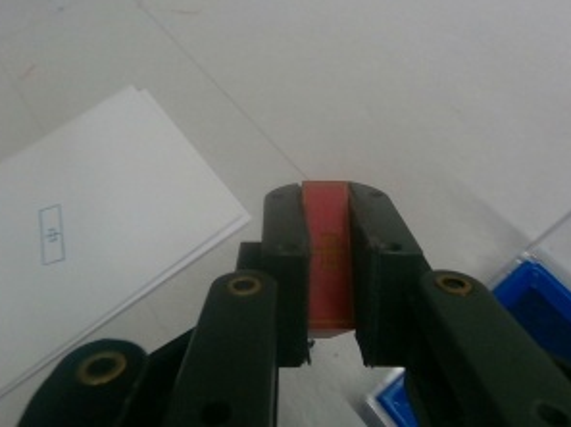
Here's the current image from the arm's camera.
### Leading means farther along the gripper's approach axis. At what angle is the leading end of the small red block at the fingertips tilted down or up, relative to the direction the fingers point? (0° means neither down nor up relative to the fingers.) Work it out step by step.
Ends: upper <329, 181>; lower <332, 333>
Axis, lower to upper (right, down, forward): [0.03, -0.89, 0.45]
Fingers: [0.00, -0.35, 0.94]
Result: Up by 43°.

